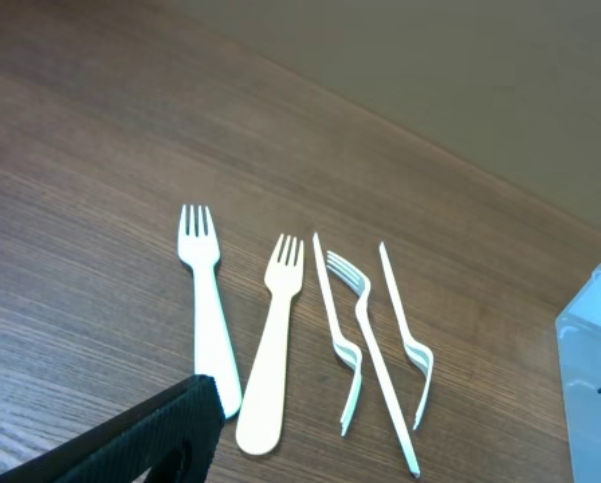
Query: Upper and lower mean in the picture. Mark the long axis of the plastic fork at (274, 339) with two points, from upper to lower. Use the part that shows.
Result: (290, 236) and (257, 454)
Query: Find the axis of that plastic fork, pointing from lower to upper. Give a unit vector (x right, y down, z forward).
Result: x=0.08, y=-0.65, z=0.75
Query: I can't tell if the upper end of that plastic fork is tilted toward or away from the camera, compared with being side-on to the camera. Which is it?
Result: Away from the camera
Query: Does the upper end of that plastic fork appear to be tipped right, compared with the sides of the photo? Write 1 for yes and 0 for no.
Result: 1
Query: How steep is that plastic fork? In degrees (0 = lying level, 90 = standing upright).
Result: 1 deg
